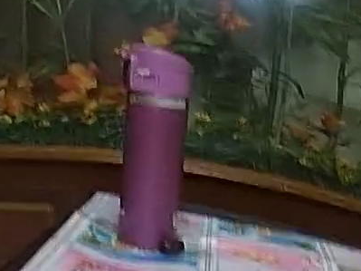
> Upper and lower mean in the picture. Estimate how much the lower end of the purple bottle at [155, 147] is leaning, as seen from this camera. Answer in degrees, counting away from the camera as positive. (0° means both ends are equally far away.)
6
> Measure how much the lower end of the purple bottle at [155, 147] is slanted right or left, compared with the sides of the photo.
left by 6 degrees
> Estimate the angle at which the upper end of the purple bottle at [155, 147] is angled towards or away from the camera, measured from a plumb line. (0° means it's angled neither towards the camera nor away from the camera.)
0 degrees
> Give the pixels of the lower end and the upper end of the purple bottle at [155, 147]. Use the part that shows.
[143, 248] and [164, 47]
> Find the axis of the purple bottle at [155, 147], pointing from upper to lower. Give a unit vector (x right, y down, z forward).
[-0.14, 0.99, 0.08]
